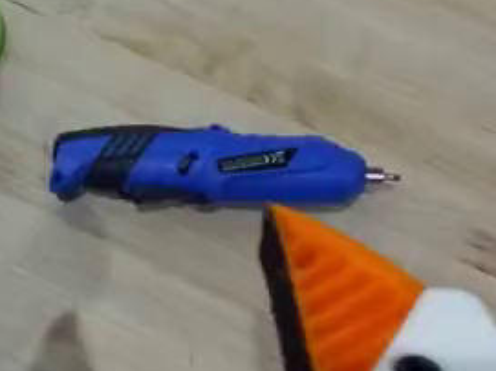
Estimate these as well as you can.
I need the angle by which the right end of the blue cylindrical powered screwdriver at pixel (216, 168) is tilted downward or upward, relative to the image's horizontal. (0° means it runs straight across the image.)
5° down
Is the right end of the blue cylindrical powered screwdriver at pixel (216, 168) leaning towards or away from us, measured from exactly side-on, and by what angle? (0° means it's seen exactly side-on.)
5° away
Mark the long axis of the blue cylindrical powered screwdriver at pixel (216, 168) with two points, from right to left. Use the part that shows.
(397, 182) and (51, 155)
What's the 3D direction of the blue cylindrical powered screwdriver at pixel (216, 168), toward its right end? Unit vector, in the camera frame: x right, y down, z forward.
x=0.99, y=0.09, z=0.12
